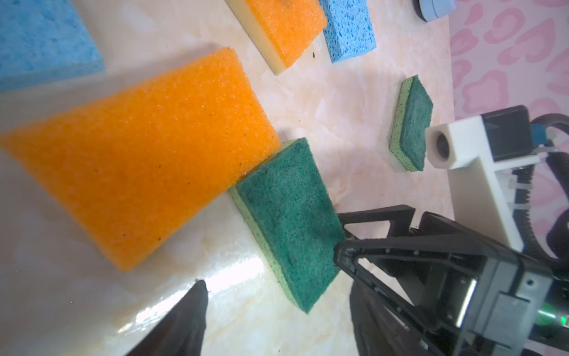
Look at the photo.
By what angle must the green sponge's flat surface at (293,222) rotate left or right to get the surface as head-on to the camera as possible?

turn it left by 39 degrees

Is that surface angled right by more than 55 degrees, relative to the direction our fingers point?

no

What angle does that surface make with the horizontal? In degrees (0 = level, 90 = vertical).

1 degree

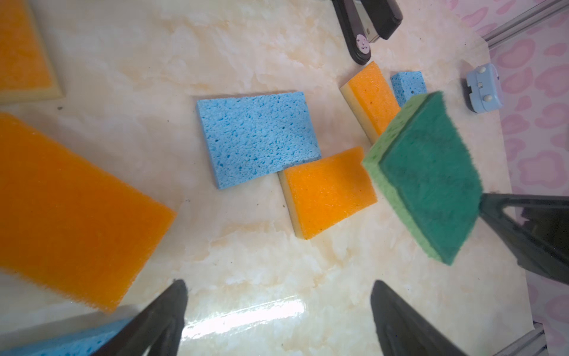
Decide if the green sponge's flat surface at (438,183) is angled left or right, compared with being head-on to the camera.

right

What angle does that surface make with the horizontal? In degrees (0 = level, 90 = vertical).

10 degrees

